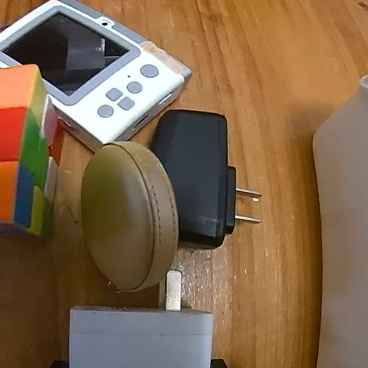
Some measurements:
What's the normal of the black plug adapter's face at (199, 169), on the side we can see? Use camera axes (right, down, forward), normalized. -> x=0.20, y=-0.31, z=-0.93
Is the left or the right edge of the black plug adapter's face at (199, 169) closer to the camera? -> left
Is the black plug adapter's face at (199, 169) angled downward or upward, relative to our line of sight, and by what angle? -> up by 21°
